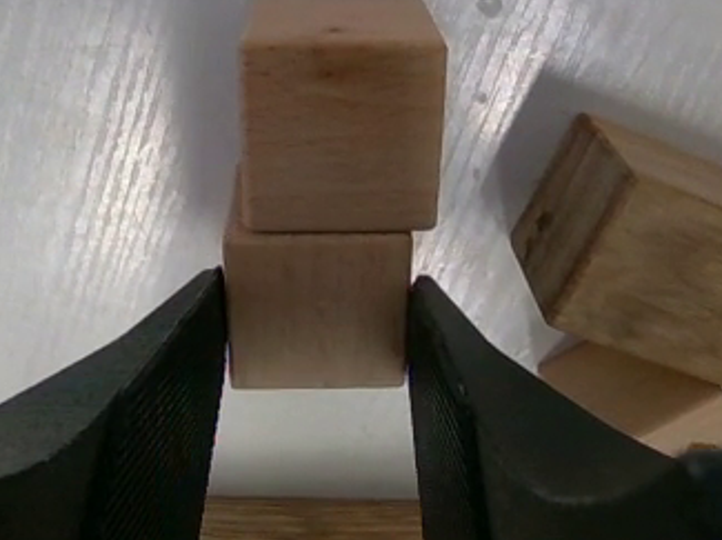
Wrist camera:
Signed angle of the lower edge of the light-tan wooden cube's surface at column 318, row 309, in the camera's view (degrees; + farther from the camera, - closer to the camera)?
32
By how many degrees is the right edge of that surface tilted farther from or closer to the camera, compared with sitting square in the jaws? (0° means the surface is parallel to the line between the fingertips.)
Farther from the camera by 2°.
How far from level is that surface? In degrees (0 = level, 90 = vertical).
2°.
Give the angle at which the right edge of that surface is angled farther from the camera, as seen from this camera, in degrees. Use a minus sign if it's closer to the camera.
0
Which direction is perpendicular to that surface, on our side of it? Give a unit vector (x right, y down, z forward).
(0.04, 0.49, -0.87)
